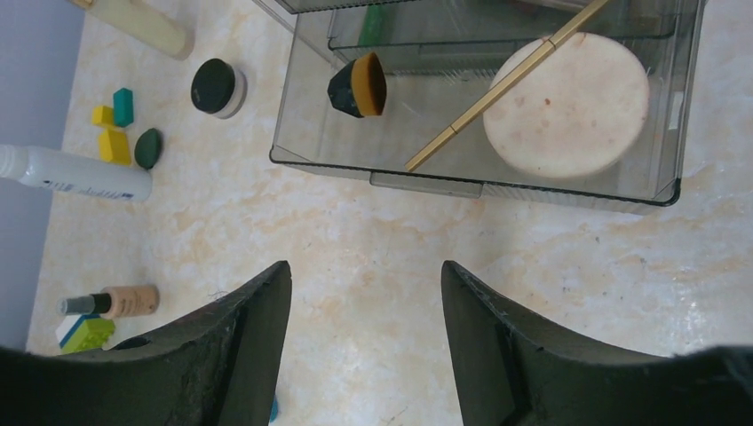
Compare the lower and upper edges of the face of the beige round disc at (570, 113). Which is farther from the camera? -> upper
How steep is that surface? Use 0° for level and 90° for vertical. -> 2 deg
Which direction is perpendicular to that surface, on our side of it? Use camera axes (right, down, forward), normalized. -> x=-0.46, y=-0.08, z=-0.89
